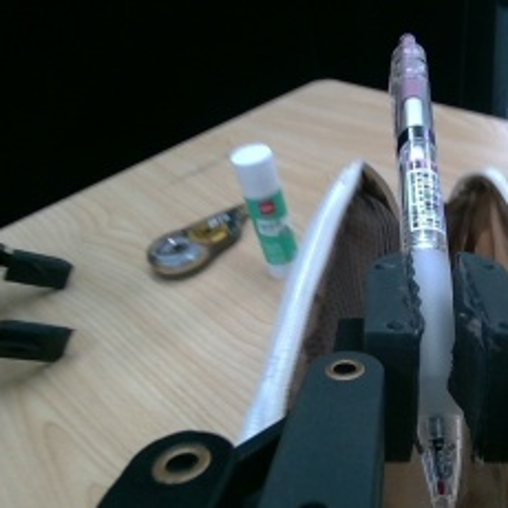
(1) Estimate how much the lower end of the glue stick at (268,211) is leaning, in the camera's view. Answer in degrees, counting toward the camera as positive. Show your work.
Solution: Ends: lower (287,276); upper (249,144)
Axis, upper to lower (right, down, forward): [0.25, 0.79, 0.56]
Result: -30
